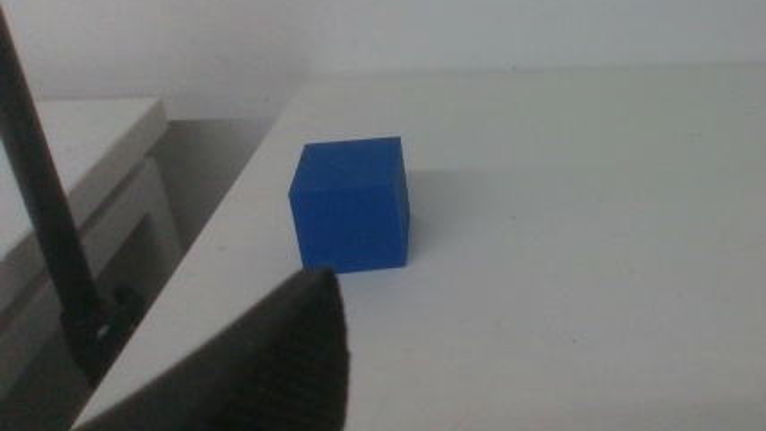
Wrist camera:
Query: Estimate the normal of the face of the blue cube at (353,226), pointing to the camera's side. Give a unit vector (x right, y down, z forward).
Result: x=-0.10, y=0.61, z=-0.79
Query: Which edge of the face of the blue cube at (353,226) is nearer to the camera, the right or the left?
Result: the right edge
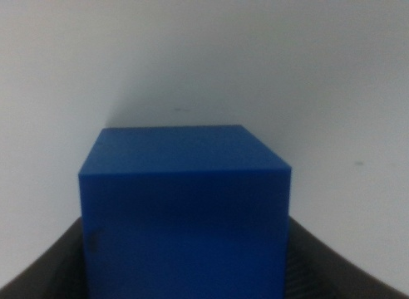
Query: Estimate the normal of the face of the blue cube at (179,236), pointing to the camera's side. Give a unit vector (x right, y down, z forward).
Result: x=0.14, y=0.19, z=-0.97
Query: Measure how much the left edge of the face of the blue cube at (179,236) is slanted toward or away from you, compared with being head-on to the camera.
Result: 5° toward me
